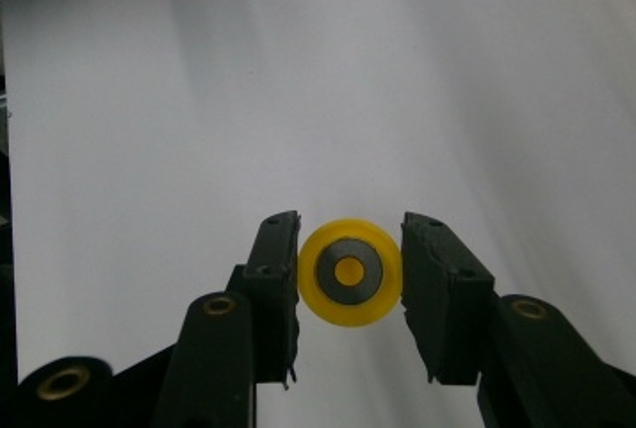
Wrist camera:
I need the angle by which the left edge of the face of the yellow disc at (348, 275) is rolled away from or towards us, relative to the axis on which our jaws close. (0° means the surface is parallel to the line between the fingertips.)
away by 8 deg
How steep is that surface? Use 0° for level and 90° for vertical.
14 deg
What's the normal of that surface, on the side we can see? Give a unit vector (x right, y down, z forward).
(-0.12, -0.08, -0.99)
